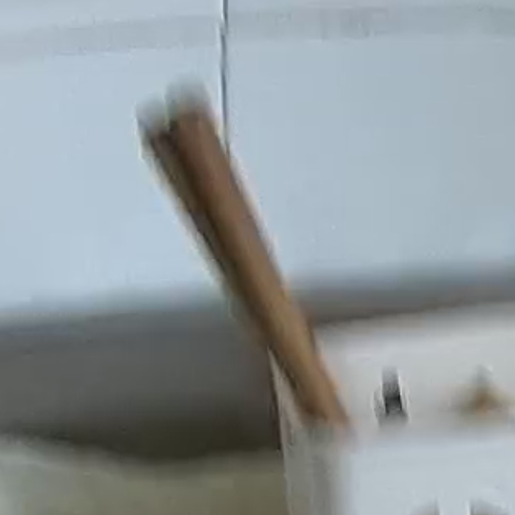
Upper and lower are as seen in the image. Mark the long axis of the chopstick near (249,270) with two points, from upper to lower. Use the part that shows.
(166,111) and (337,429)
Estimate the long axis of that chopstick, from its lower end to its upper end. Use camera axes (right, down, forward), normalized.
[-0.39, -0.72, -0.57]
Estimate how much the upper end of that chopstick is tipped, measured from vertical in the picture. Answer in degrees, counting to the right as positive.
-28
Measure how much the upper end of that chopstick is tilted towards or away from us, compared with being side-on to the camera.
37 degrees towards.
